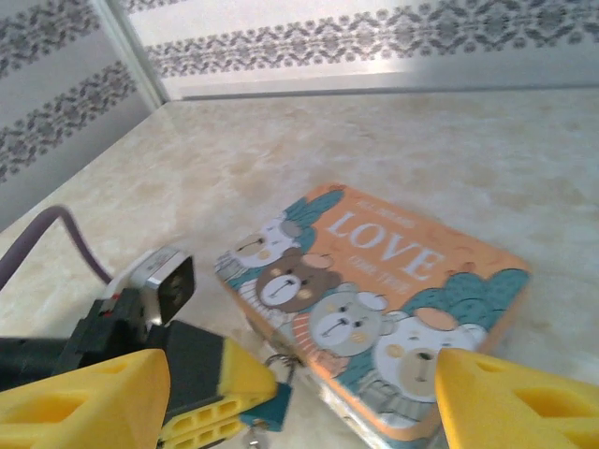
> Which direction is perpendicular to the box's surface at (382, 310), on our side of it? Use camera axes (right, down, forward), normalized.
(-0.26, -0.71, -0.65)
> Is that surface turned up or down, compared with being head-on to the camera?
up
